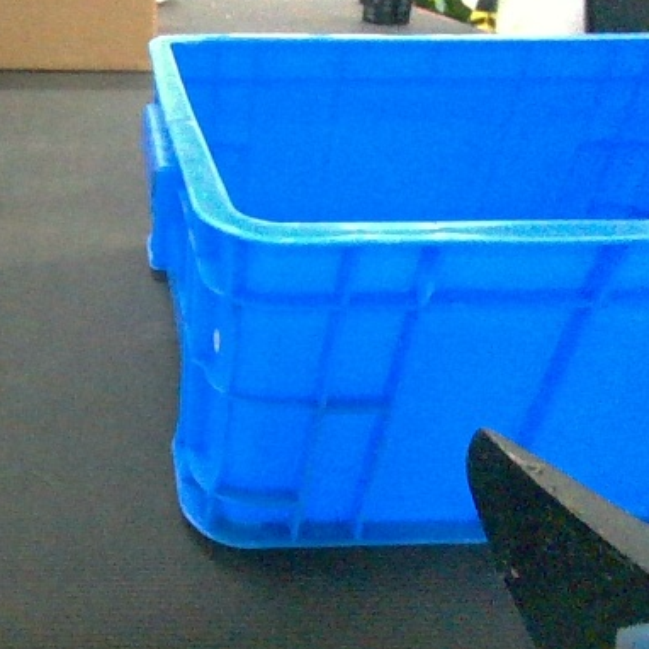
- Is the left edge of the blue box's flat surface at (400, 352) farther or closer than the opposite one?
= Closer
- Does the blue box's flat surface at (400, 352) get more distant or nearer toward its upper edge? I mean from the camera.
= Nearer
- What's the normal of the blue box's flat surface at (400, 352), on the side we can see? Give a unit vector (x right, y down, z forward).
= x=0.23, y=0.60, z=-0.77
